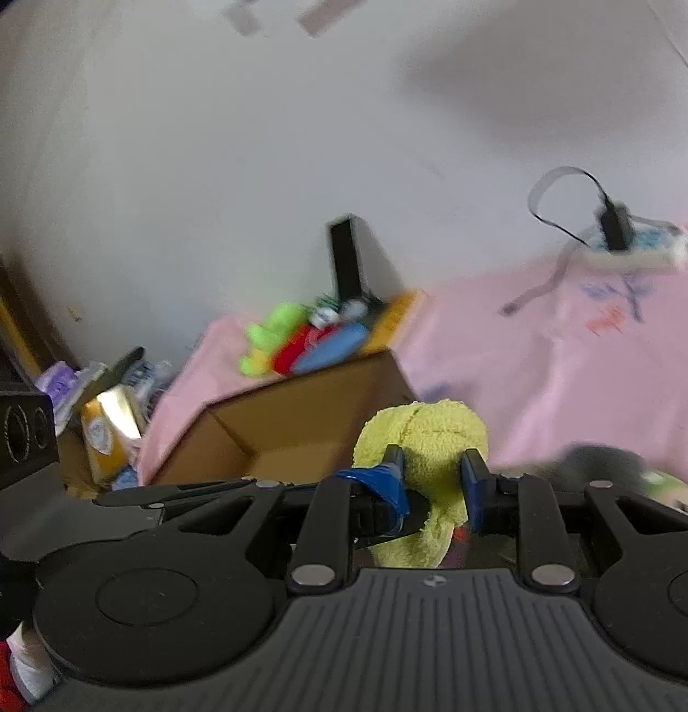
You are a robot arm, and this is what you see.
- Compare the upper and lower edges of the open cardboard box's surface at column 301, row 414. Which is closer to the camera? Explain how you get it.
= Normal (right, down, forward): [-0.42, 0.55, -0.72]
Result: Upper
